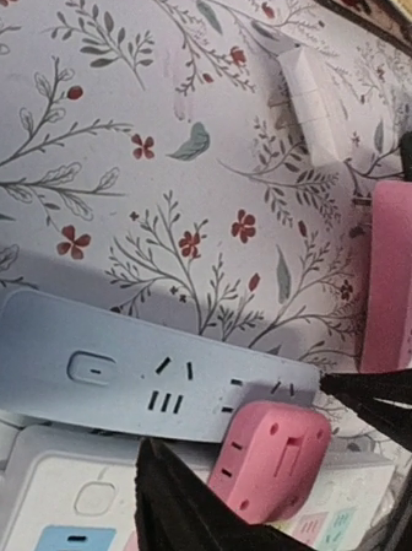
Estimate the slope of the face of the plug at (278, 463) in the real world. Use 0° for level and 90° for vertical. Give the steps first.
Normal (right, down, forward): x=0.63, y=-0.02, z=-0.78
Up: x=0.61, y=0.07, z=-0.79
Result: 5 deg
